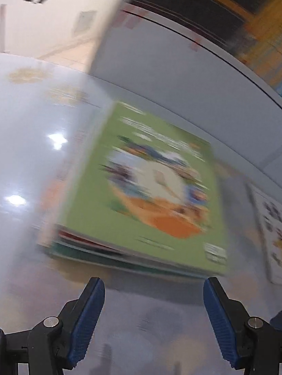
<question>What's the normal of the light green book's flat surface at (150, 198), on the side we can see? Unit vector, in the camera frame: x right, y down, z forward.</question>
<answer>[0.42, -0.57, -0.71]</answer>
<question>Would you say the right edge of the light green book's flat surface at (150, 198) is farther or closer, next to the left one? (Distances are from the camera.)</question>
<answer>Farther.</answer>
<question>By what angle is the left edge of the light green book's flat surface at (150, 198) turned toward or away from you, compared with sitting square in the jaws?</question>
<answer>Toward by 26°.</answer>
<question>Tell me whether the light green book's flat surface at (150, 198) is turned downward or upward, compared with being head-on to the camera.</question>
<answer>Up.</answer>
